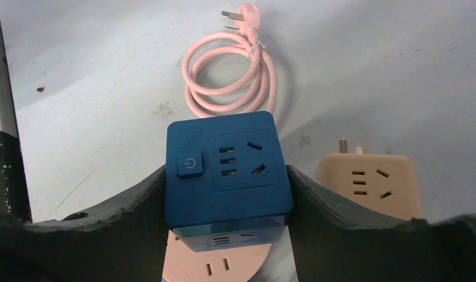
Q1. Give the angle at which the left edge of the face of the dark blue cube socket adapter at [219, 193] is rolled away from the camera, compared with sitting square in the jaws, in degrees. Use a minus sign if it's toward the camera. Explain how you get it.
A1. Normal (right, down, forward): [-0.06, -0.48, -0.87]
Line between the fingertips: [1.00, -0.01, 0.02]
Result: 4

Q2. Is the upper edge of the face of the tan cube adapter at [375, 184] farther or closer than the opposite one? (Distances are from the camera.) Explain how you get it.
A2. Normal (right, down, forward): [-0.11, -0.42, -0.90]
Result: Farther

